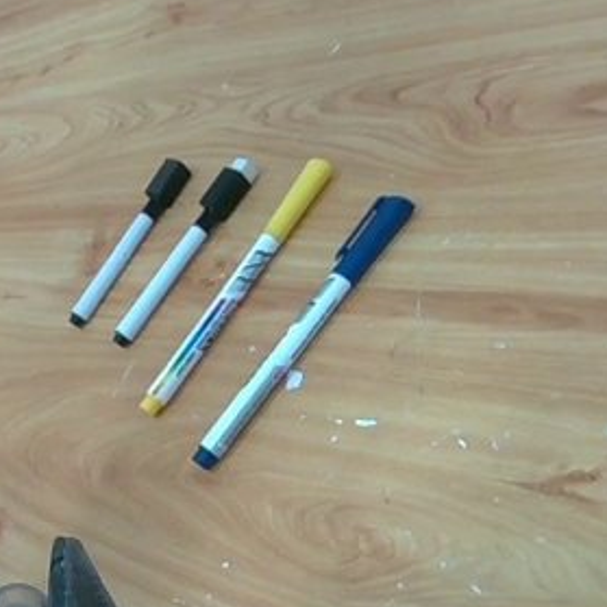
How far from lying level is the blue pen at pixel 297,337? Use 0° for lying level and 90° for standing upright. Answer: 0°
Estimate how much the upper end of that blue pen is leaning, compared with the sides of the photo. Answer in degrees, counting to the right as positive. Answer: 37
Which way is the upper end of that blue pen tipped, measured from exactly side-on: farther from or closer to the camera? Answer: farther
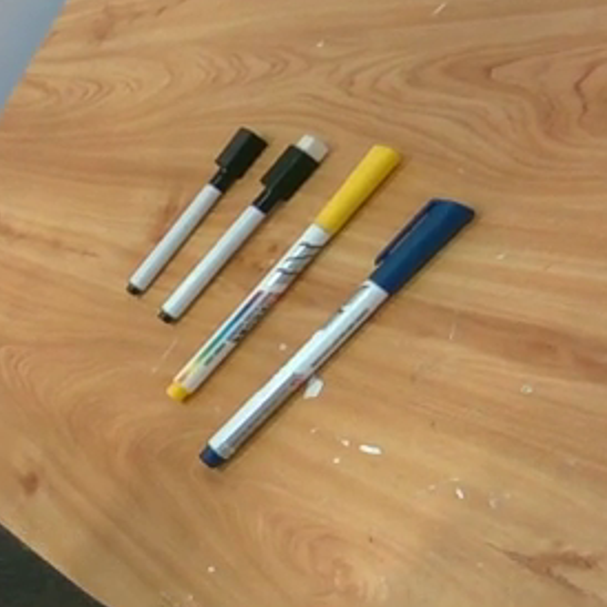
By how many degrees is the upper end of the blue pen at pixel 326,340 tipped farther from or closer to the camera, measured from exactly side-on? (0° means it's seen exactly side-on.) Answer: closer by 2°
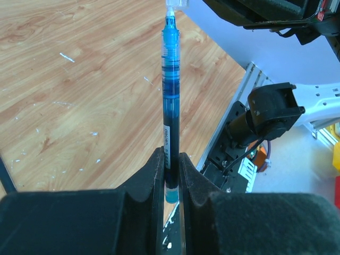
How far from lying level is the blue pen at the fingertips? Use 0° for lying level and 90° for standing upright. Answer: 43°
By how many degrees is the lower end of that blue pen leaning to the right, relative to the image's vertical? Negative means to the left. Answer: 0
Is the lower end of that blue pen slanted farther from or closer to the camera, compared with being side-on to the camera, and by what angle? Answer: farther by 20°
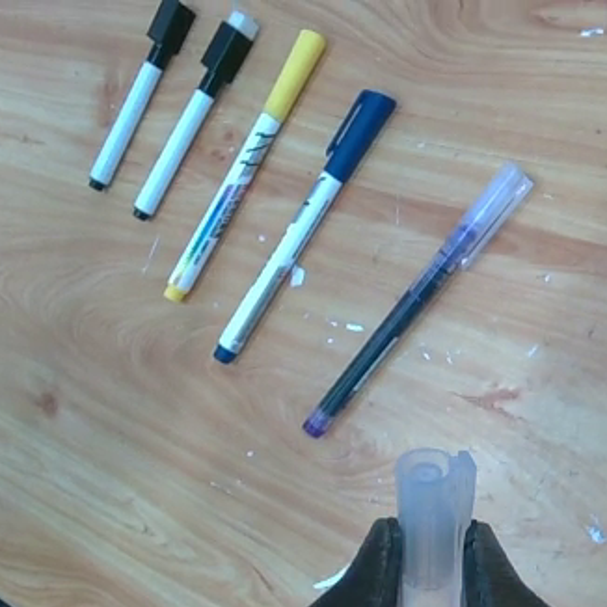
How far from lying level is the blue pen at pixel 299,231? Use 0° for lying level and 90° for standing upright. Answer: 1°
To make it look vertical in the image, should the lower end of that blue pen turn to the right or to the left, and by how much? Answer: turn it right by 31°
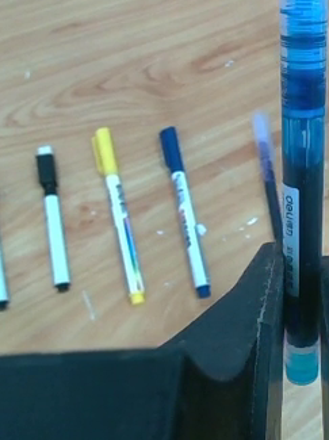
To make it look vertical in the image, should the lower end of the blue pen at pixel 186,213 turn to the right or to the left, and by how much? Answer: turn it left by 13°
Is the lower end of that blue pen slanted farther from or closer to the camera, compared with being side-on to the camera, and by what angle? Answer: closer by 22°
